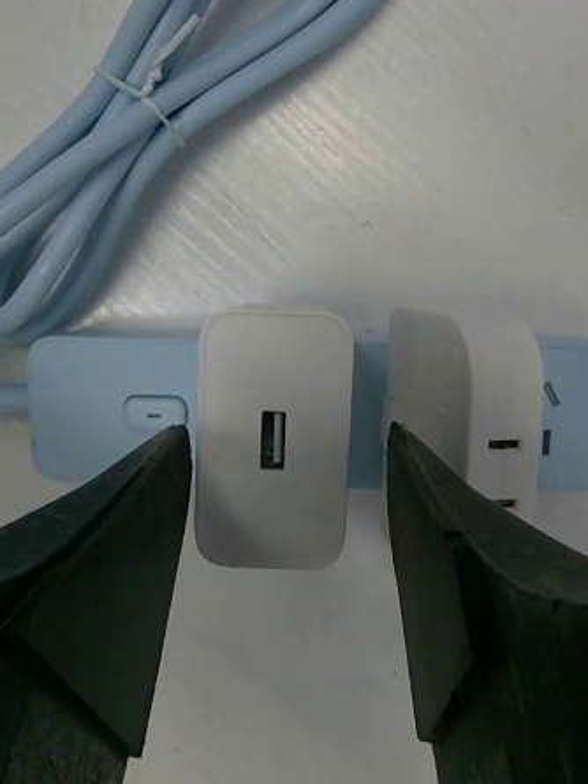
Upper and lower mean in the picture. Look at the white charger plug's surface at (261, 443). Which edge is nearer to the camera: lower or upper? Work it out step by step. Normal (right, down, forward): (-0.05, 0.21, -0.98)
Result: The upper edge.
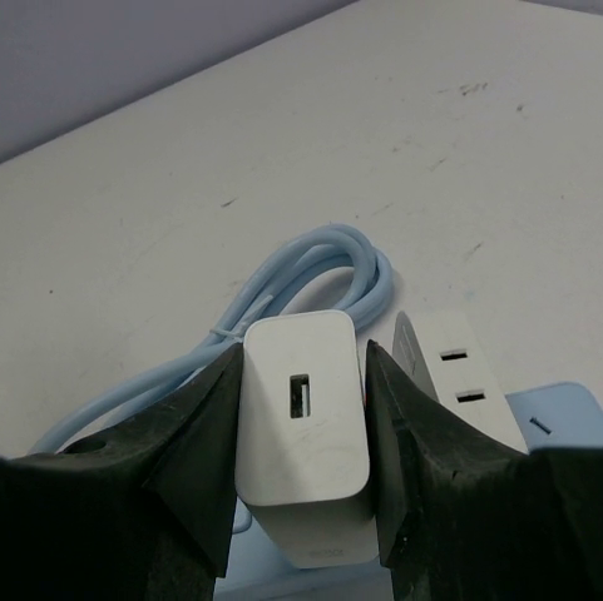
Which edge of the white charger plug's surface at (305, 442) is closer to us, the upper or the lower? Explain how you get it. Normal (right, down, forward): (-0.05, -0.65, -0.76)
Result: The lower edge.
